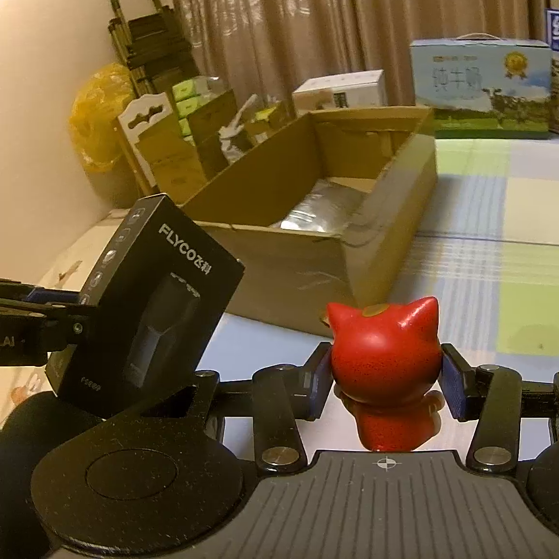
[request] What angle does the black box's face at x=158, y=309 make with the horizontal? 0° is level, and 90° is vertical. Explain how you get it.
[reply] Normal (right, down, forward): [0.62, 0.07, -0.78]
Up: [-0.32, -0.73, -0.60]
Result: 77°
